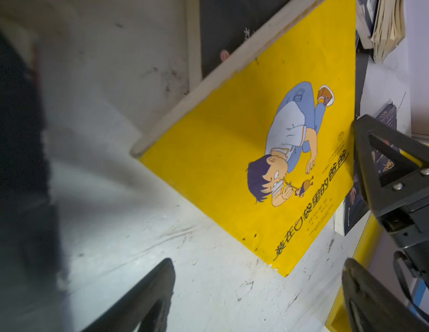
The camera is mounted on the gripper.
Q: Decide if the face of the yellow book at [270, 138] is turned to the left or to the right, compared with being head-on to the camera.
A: right
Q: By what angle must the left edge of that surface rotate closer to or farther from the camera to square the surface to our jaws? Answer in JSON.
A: {"turn": "farther", "degrees": 38}
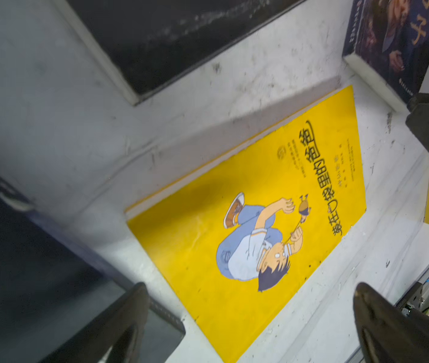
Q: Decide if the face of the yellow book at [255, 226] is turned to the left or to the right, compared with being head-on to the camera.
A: right
